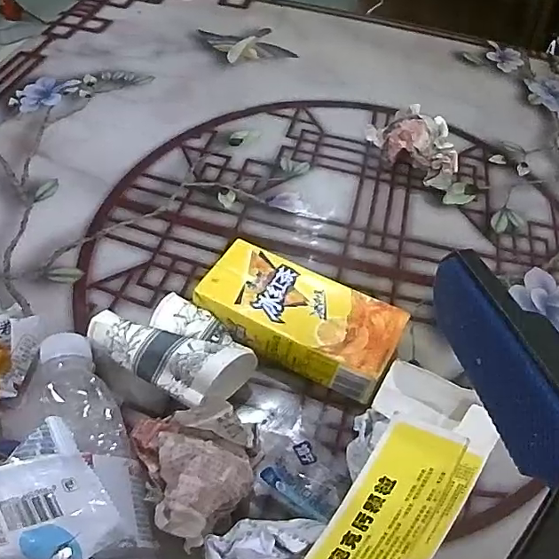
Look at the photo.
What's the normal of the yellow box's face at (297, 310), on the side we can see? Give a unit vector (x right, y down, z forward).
x=0.11, y=-0.58, z=-0.81
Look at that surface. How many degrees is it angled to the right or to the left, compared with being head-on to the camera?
Right by 9 degrees.
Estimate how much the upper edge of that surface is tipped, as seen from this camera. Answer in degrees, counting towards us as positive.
-33
